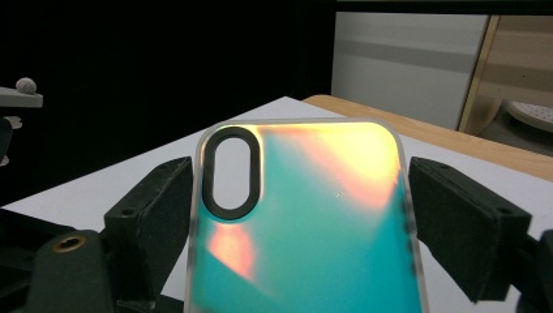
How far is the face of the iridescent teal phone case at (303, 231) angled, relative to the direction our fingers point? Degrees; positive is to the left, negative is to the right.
2
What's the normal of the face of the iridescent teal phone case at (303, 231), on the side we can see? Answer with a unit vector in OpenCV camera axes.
x=-0.02, y=-0.32, z=-0.95
